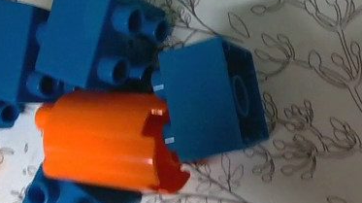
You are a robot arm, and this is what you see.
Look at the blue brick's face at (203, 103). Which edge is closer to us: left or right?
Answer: The right edge.
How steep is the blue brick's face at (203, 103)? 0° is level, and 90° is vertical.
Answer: 3 degrees.
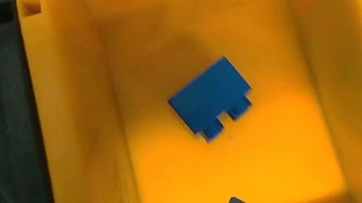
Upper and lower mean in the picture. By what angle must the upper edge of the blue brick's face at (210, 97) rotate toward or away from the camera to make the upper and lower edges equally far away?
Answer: Turn it 6 degrees toward the camera.
